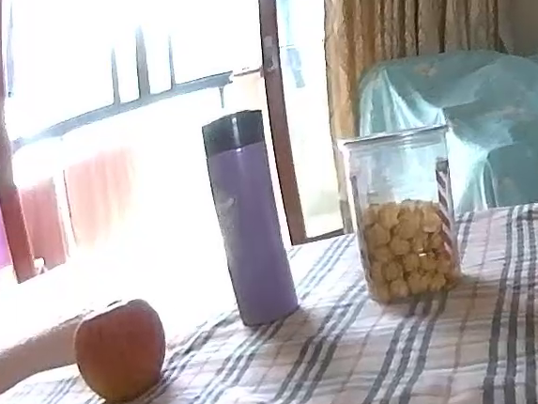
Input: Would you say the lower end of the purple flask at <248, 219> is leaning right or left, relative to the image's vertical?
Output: right
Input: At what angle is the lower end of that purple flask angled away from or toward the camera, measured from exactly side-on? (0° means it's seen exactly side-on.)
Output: 4° away from the camera
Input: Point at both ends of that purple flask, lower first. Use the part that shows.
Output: <271, 325> and <233, 112>
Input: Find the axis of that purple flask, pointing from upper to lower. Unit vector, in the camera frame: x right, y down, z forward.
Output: [0.20, 0.98, 0.05]
